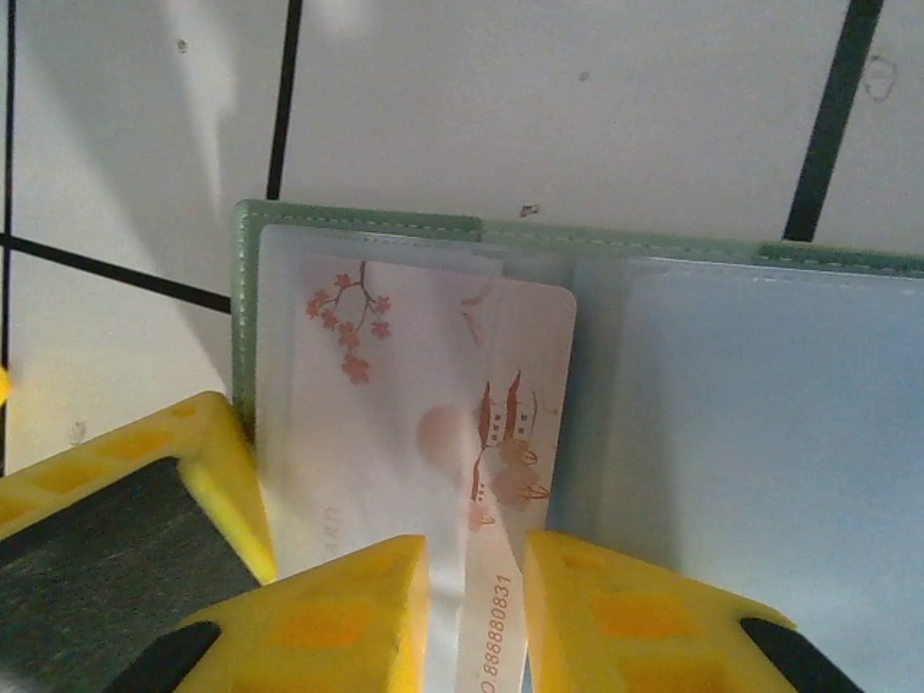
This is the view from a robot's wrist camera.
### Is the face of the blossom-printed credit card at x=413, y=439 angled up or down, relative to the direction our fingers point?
Up.

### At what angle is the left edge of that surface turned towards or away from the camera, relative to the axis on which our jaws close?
Away by 23 degrees.

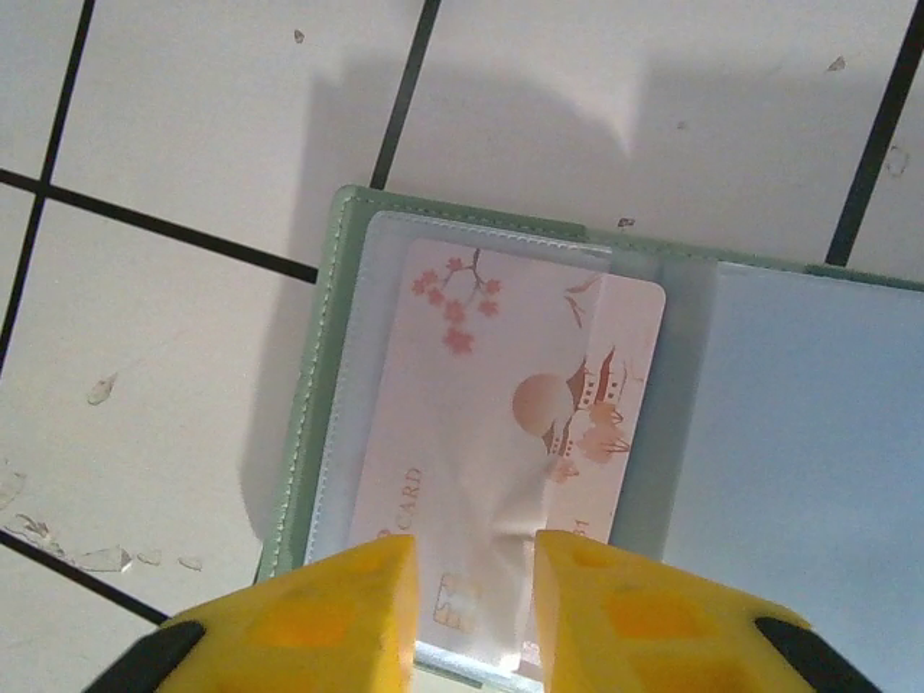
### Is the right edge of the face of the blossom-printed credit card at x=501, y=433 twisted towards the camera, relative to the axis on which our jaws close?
Yes.

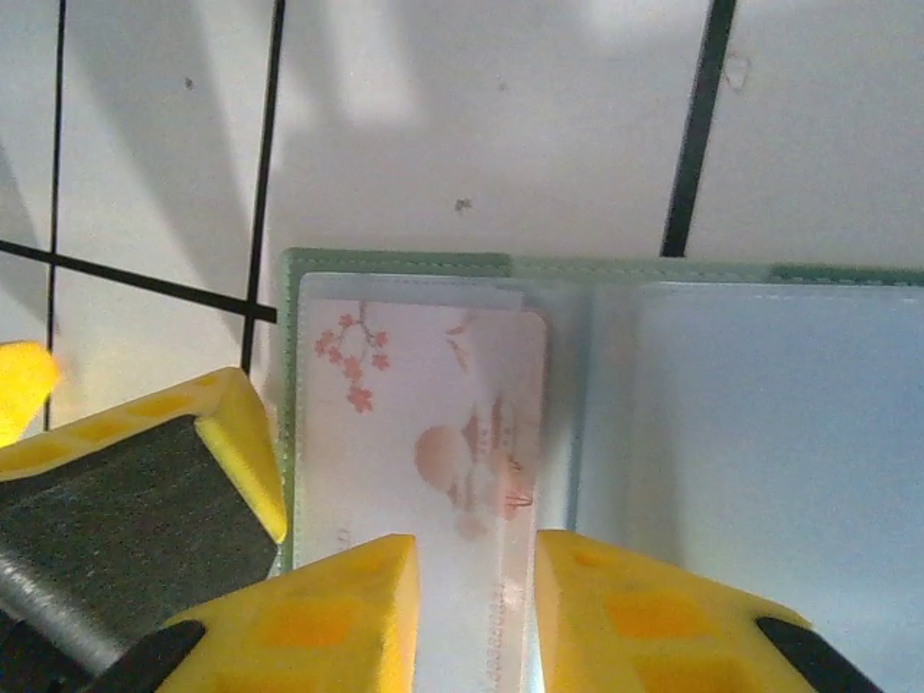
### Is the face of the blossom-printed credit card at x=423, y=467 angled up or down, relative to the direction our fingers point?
Up.

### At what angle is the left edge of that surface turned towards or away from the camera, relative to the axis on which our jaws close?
Away by 29 degrees.

